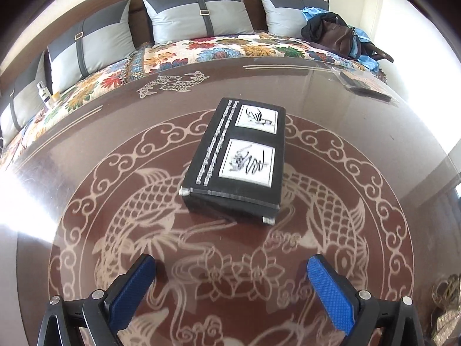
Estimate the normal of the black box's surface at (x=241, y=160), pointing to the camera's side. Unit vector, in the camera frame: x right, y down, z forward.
(0.01, -0.59, -0.81)
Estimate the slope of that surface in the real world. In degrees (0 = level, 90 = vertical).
1°
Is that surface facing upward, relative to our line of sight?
Yep
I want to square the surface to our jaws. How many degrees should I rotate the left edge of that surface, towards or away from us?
0°
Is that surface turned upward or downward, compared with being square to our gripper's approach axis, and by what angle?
41° upward
